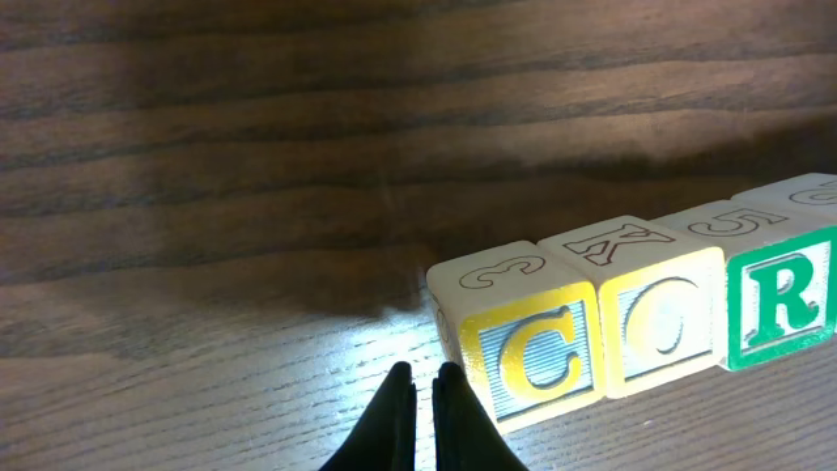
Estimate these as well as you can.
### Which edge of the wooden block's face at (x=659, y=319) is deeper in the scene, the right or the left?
Right.

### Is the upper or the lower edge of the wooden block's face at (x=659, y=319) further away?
Lower.

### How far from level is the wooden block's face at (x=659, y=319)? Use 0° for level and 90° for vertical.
3 degrees.

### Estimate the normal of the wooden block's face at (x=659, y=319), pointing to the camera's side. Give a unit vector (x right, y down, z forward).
(0.18, 0.21, -0.96)

